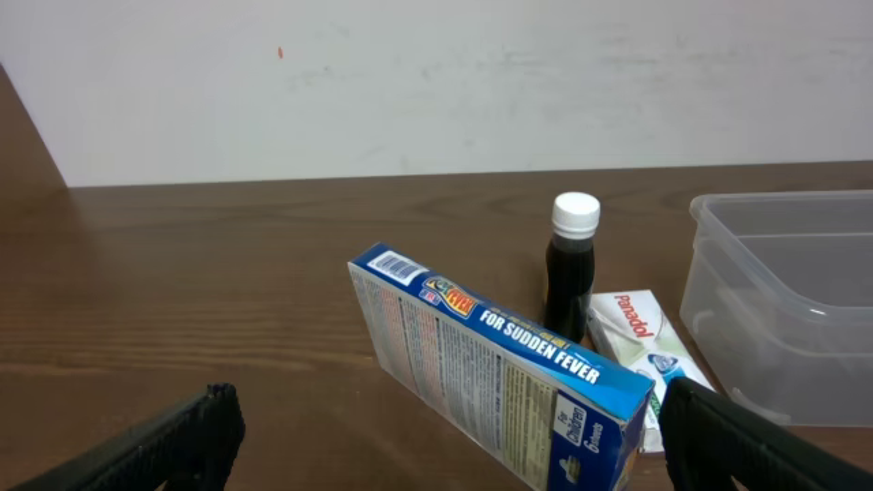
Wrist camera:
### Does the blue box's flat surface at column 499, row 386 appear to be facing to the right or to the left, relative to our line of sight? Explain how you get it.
Normal (right, down, forward): [-0.68, 0.46, -0.57]
Result: To the left.

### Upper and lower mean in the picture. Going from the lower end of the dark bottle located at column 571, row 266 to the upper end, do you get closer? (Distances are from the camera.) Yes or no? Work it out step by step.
Ends: upper column 578, row 192; lower column 563, row 339
Axis, lower to upper (right, down, forward): [-0.05, -0.89, -0.45]
Result: Yes.

